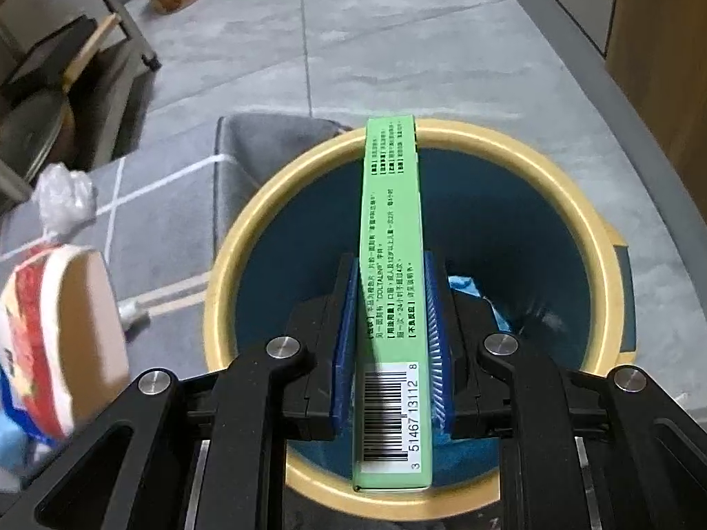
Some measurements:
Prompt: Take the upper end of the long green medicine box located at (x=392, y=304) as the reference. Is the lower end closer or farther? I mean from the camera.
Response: closer

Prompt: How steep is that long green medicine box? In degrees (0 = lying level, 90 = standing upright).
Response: 6 deg

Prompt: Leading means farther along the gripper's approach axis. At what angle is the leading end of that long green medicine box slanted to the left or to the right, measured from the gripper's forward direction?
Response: 3 deg to the left

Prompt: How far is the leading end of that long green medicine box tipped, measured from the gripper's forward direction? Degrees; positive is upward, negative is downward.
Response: 33

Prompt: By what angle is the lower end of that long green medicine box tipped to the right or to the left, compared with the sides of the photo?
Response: 2 deg to the right

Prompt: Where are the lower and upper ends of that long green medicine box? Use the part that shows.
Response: (x=400, y=490) and (x=385, y=116)

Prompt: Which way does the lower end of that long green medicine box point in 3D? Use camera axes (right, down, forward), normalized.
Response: (-0.02, 0.88, -0.48)

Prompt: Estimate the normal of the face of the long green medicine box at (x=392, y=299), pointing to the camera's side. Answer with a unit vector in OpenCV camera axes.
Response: (-0.11, -0.49, -0.86)

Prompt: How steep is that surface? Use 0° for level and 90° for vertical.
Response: 12 deg

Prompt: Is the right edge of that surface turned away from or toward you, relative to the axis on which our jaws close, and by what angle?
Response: 2 deg toward me

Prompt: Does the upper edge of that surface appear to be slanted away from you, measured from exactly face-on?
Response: yes

